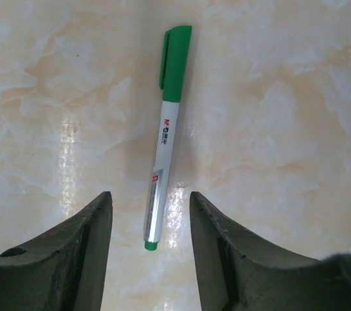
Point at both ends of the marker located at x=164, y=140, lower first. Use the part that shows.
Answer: x=150, y=250 and x=180, y=24
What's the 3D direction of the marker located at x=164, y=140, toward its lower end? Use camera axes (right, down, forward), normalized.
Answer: [-0.14, 0.95, 0.27]
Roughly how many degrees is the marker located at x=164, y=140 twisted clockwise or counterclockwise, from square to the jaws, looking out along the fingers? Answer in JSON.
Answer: {"direction": "CW", "degrees": 8}
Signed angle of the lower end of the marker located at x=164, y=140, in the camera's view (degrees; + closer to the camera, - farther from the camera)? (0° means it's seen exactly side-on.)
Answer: -15
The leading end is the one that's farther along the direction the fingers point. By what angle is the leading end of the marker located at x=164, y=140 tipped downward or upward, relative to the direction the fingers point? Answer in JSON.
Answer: {"direction": "up", "degrees": 57}
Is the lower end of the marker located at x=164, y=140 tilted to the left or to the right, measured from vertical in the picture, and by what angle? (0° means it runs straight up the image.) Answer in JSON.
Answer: {"direction": "left", "degrees": 7}
